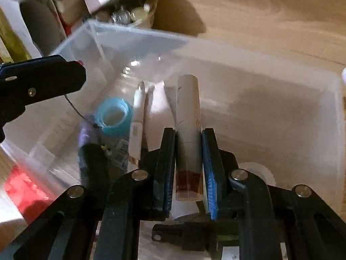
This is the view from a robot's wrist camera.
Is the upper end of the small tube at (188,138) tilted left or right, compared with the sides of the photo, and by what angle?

Left by 1°.

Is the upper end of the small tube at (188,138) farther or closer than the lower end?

Farther.

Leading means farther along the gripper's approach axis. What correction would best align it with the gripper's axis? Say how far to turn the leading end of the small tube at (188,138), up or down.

Turn it down by 39°.

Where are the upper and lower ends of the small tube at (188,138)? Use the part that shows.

(187,74) and (189,201)

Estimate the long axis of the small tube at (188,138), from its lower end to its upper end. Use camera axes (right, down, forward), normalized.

x=0.02, y=-0.92, z=0.40

